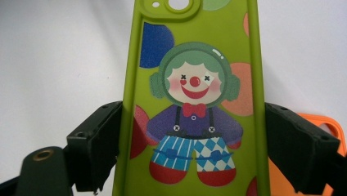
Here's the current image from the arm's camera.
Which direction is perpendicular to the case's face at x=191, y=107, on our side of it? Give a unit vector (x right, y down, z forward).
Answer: [-0.04, -0.23, -0.97]
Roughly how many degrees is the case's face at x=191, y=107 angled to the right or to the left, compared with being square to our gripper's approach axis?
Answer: left by 3 degrees
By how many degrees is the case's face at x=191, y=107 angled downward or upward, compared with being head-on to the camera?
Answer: up by 11 degrees
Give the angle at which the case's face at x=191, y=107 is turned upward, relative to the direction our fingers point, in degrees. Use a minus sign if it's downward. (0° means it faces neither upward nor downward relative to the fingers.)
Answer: 31
